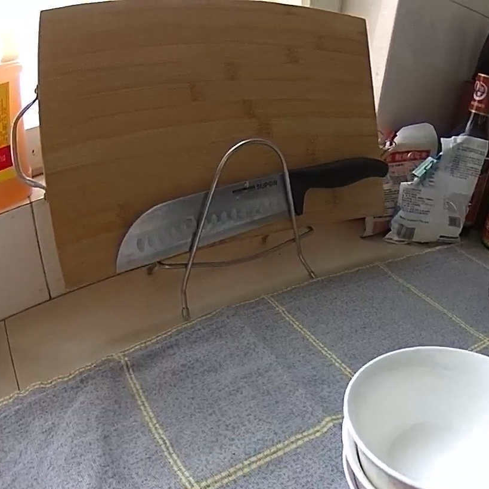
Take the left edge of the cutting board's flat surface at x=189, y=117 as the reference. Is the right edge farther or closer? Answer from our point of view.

farther

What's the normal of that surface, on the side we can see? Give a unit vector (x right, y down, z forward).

[0.47, 0.01, -0.88]

